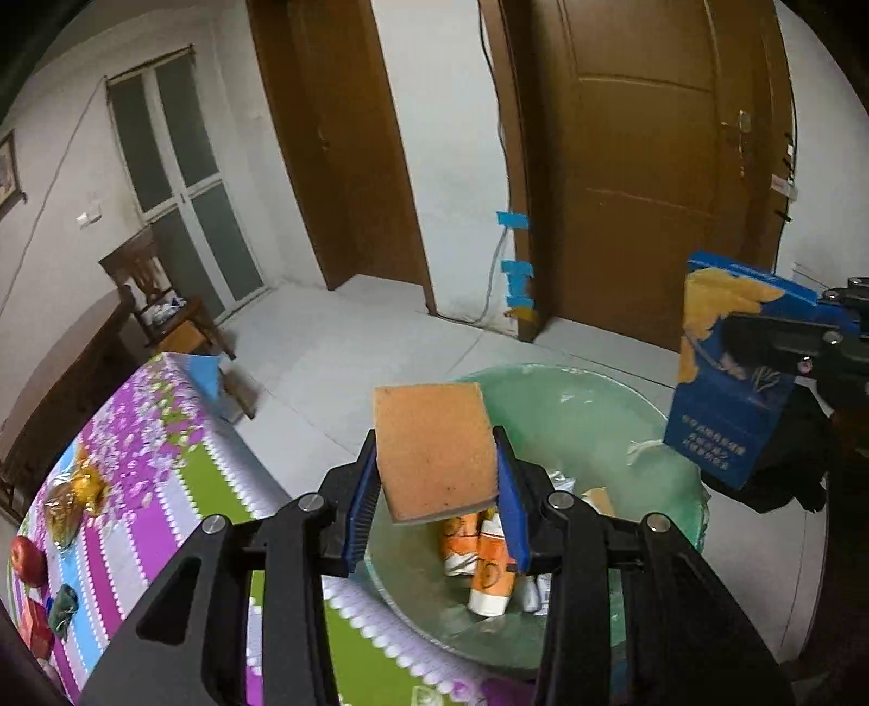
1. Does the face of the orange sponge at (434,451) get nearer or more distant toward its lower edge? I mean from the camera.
nearer
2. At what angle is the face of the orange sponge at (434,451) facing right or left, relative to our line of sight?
right by 5 degrees
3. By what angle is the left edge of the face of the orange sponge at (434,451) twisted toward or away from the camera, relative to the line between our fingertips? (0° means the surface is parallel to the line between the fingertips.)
toward the camera by 4 degrees
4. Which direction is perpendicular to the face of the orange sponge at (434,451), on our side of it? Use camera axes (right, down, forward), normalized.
x=0.08, y=-0.60, z=-0.80
